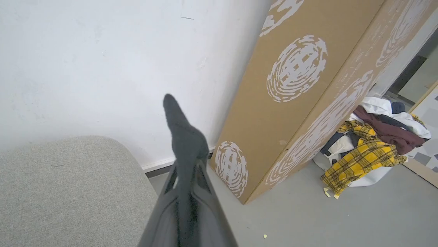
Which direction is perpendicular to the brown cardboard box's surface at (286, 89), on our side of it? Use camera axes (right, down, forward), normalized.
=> x=-0.75, y=0.18, z=-0.64
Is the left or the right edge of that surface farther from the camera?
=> Left
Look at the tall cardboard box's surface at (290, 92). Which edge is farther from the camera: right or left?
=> Left
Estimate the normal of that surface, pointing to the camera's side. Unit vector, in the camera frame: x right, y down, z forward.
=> x=-0.75, y=0.19, z=-0.64
